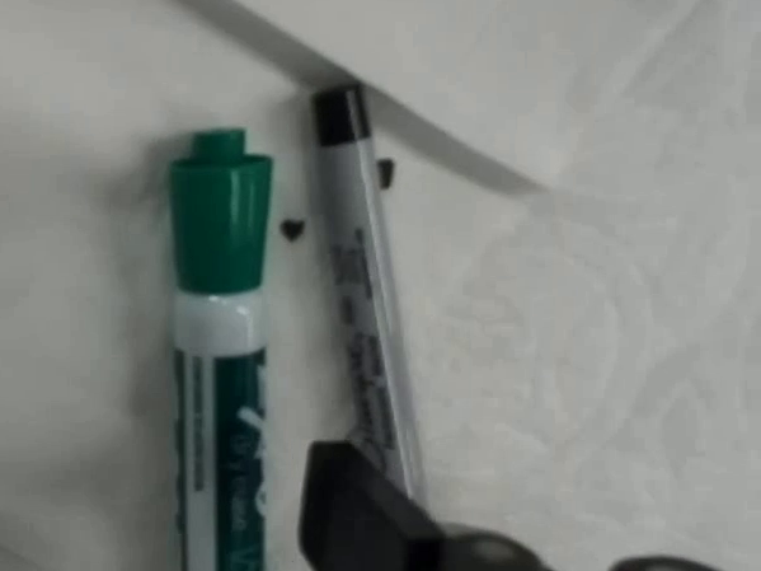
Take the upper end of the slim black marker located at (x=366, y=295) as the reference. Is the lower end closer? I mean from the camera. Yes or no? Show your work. Ends: lower (x=398, y=503); upper (x=334, y=86)
Axis, upper to lower (right, down, forward): x=0.15, y=0.94, z=0.30
Result: No
